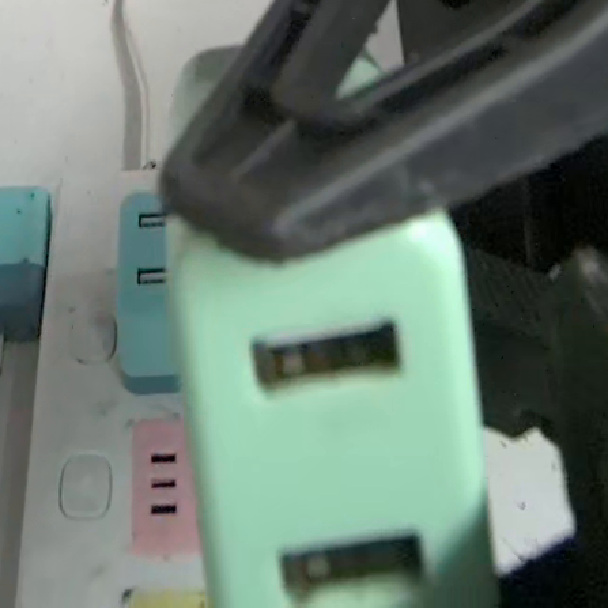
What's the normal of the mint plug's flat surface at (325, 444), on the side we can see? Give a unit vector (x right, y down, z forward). [0.06, 0.55, -0.84]
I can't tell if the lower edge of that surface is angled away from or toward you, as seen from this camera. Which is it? away from me
